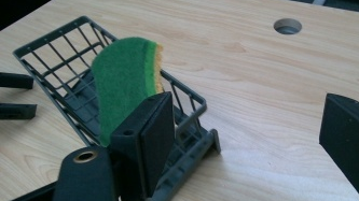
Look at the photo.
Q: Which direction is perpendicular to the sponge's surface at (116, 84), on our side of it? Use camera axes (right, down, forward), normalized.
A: (-0.62, -0.08, -0.78)
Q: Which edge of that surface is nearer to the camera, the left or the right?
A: Right
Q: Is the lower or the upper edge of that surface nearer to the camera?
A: Lower
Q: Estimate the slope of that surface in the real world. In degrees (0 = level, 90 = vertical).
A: 38 degrees
